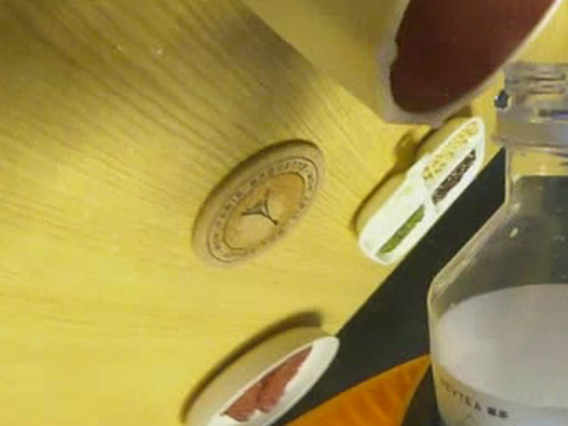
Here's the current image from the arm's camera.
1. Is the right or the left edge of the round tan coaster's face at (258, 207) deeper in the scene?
right
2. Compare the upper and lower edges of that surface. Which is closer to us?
upper
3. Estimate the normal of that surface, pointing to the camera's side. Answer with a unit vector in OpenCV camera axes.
[0.72, 0.50, -0.48]
